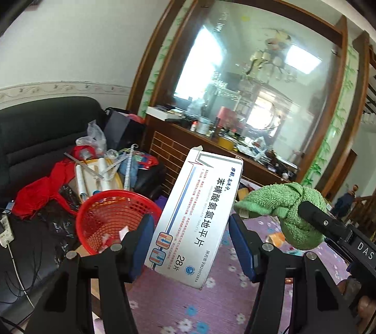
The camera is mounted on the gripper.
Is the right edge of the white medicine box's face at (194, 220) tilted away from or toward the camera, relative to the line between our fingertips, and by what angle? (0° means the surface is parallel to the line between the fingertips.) 10 deg toward
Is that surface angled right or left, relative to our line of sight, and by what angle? 8 deg left
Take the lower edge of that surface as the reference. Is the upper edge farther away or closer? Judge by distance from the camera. farther away
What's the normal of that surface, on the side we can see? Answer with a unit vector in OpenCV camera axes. (-0.17, -0.51, -0.84)
